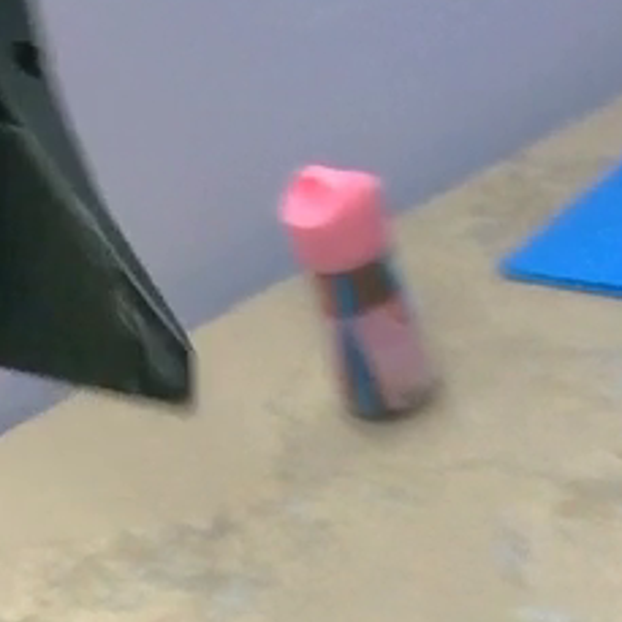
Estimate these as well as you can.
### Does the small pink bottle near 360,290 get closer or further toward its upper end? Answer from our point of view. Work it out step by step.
Ends: upper 321,161; lower 398,417
Axis, lower to upper (right, down, forward): (-0.29, -0.82, -0.50)
Result: closer

